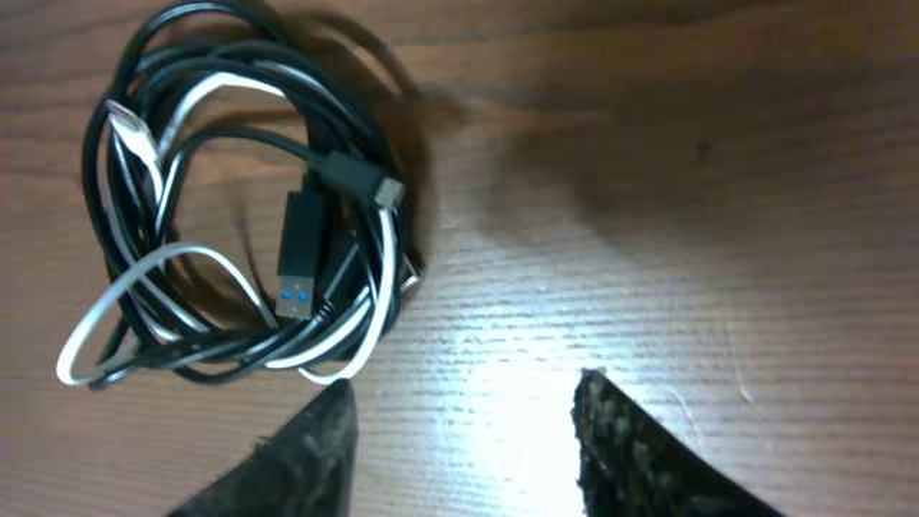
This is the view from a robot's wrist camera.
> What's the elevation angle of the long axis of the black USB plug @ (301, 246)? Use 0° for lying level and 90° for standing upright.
14°.
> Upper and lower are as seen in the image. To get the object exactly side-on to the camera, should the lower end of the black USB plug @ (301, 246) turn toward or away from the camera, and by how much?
Turn it toward the camera by 1°.
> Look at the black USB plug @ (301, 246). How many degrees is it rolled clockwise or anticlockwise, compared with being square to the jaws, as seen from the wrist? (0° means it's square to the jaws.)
Clockwise by 6°.
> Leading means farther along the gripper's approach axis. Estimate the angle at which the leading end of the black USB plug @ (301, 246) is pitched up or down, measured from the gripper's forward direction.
Up by 66°.
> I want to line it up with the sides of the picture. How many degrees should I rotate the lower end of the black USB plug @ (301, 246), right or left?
Turn it right by 6°.
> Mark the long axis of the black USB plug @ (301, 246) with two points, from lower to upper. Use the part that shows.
(294, 317) and (308, 175)
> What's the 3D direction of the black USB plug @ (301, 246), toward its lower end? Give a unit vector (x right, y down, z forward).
(-0.10, 0.99, 0.01)
